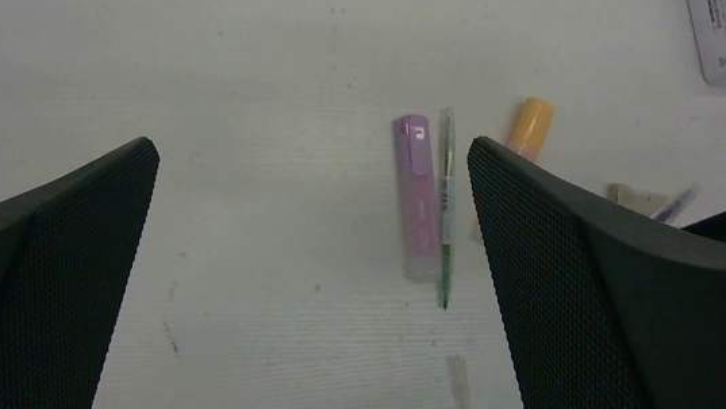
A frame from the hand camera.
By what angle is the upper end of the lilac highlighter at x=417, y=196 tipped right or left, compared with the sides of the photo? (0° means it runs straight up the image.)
left by 5 deg

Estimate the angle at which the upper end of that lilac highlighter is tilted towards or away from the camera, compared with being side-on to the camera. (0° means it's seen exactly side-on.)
0 deg

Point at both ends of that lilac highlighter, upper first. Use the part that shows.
x=410, y=115 and x=424, y=281

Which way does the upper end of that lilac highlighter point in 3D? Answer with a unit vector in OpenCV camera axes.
(-0.06, -1.00, 0.00)

